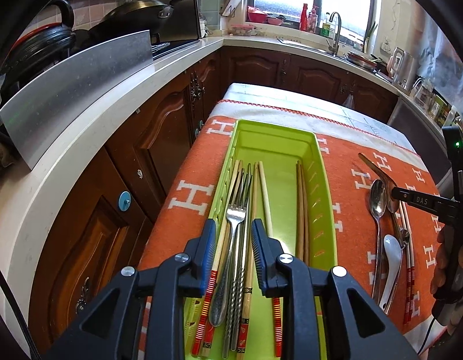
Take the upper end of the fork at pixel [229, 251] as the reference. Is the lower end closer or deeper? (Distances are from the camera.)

closer

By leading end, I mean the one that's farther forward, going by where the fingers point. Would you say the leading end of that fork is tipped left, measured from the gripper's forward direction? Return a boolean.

false

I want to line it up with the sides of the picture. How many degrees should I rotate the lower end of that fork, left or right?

turn it right by 11°

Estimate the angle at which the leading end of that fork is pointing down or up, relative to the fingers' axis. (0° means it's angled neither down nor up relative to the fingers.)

up by 35°

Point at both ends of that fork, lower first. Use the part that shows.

[214, 326] and [243, 174]

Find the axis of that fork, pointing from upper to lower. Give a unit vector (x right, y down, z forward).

x=-0.17, y=0.75, z=-0.64

